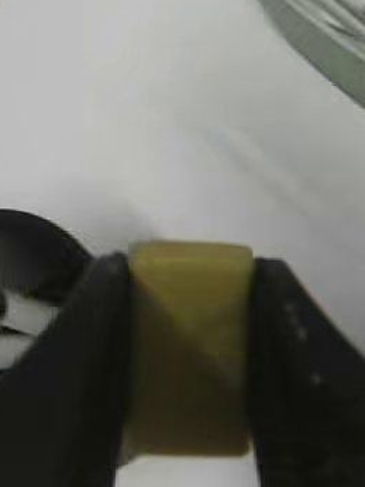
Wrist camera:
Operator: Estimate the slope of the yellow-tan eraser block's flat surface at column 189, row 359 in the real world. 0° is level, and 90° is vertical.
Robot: 28°.
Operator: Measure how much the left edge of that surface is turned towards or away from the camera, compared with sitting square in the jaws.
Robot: Towards the camera by 1°.
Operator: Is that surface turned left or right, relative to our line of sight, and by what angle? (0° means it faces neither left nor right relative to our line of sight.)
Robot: Right by 2°.
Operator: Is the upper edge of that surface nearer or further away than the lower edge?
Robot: Nearer.
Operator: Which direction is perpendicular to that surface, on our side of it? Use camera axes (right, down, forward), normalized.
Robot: (0.02, 0.25, -0.97)
